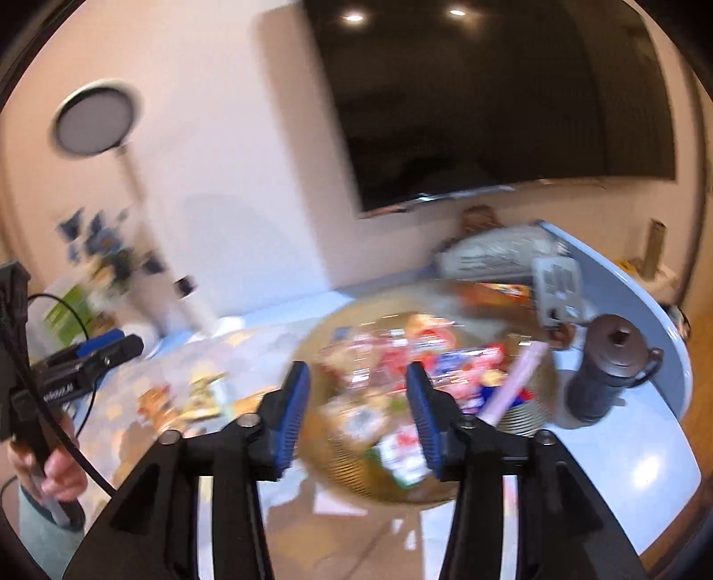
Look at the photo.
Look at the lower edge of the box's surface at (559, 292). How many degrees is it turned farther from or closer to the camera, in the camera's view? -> 16° closer.
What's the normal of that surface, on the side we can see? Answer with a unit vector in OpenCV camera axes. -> [-0.33, -0.26, -0.91]
